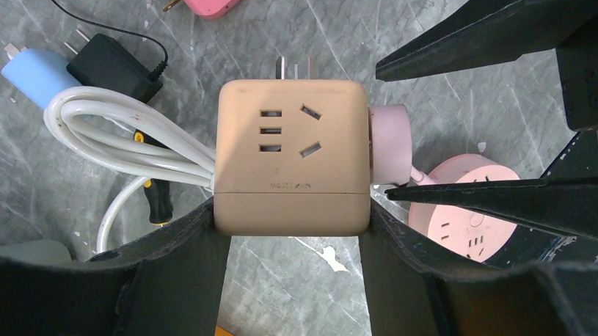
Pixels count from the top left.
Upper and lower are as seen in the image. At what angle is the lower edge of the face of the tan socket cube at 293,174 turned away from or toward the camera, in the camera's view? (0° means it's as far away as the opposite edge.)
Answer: Toward by 5 deg.
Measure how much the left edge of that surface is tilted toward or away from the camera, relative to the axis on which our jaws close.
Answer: Toward by 1 deg.
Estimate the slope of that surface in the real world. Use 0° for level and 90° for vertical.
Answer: 20 deg.
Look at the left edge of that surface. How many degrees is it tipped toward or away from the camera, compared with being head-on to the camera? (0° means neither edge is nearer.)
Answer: Away by 2 deg.
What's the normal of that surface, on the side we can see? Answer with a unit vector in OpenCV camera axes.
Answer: x=-0.02, y=-0.11, z=-0.99
